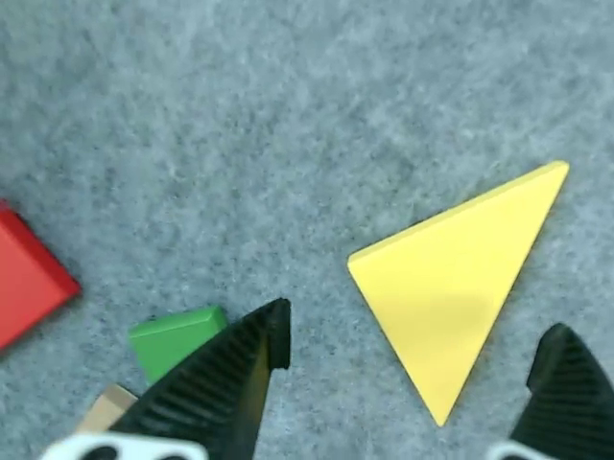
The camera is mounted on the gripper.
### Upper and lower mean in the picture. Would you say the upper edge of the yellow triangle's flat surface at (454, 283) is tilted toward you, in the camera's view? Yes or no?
Yes.

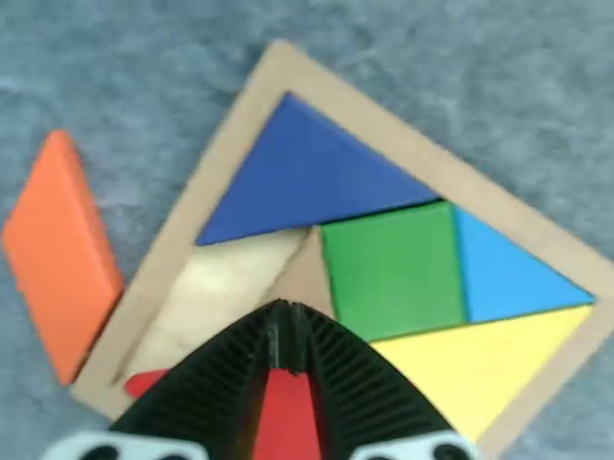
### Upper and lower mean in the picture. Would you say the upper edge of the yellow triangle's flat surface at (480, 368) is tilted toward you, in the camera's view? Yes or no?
Yes.

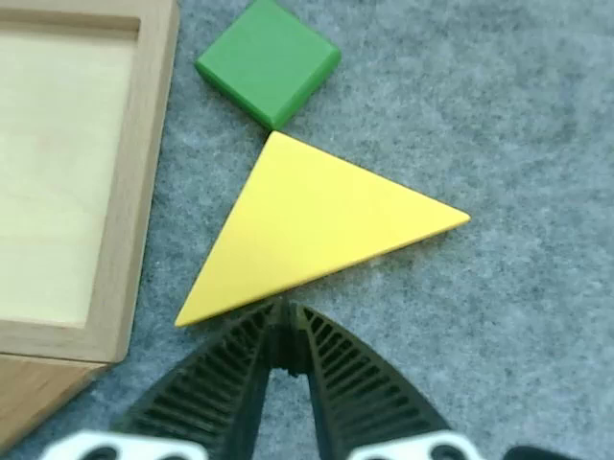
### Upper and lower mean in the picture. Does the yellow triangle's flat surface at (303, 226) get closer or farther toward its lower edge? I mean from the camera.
Closer.

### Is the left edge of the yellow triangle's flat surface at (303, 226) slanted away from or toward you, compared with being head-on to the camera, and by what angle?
1° away from me.

